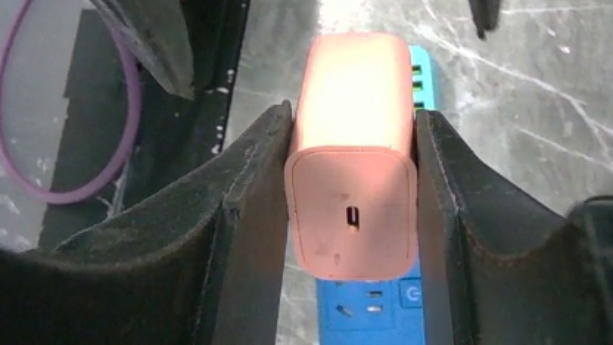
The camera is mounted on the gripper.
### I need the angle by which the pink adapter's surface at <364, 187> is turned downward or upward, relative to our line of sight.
downward by 46 degrees

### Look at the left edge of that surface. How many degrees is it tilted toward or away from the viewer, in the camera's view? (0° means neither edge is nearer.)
away from the viewer by 4 degrees

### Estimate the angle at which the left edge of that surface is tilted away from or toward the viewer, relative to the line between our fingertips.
away from the viewer by 1 degree

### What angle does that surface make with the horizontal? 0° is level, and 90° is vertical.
47 degrees

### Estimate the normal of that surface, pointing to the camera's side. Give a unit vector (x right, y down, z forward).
[-0.12, 0.70, -0.71]

